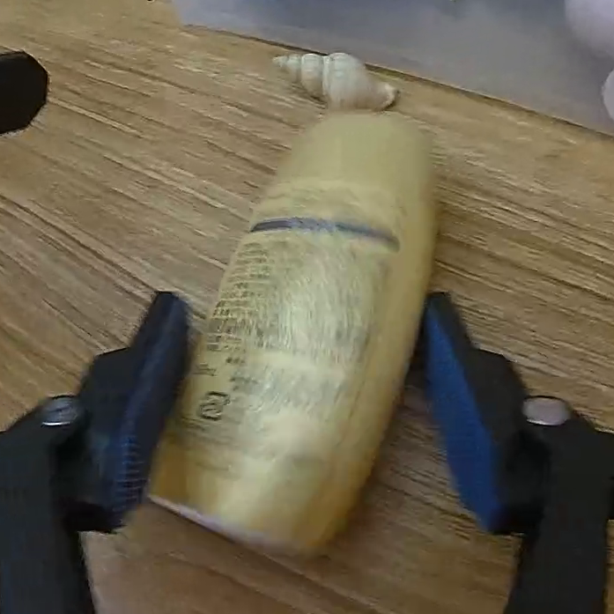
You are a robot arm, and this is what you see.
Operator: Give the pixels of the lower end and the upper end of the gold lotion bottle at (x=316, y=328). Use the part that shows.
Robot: (x=234, y=537) and (x=390, y=113)
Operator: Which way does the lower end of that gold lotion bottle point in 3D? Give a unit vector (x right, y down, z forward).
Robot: (-0.33, 0.87, -0.36)
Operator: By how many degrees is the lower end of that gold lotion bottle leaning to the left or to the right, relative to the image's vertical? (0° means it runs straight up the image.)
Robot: 20° left
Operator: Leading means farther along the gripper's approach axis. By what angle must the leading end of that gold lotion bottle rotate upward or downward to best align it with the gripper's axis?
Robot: turn it 39° down
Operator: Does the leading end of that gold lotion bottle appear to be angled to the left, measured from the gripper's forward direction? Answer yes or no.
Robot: no
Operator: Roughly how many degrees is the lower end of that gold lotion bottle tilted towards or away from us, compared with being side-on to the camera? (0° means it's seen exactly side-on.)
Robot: 23° towards
